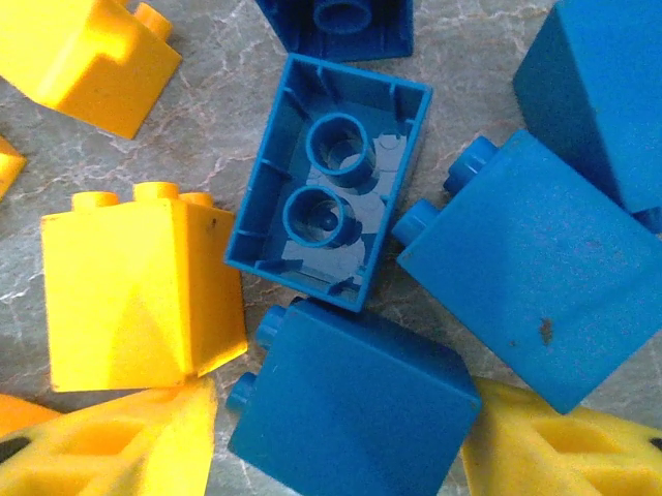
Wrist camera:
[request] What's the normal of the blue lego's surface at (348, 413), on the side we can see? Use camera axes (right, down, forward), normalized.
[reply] (-0.21, 0.00, -0.98)
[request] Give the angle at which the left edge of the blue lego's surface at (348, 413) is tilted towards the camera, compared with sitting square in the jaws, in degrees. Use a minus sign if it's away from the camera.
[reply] -12
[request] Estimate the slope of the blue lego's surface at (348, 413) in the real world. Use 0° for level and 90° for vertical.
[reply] 1 degree.
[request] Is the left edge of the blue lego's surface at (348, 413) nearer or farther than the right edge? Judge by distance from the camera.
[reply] Farther.
